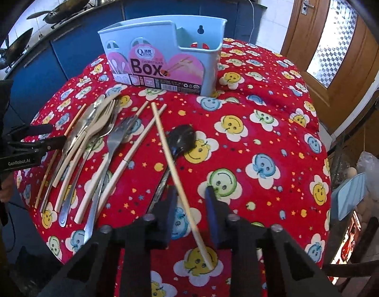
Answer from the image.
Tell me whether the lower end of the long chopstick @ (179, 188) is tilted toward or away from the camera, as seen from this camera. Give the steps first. Ends: lower (211, 270); upper (152, 102)
Axis, upper to lower (right, down, forward): x=0.34, y=0.81, z=-0.48
Result: toward
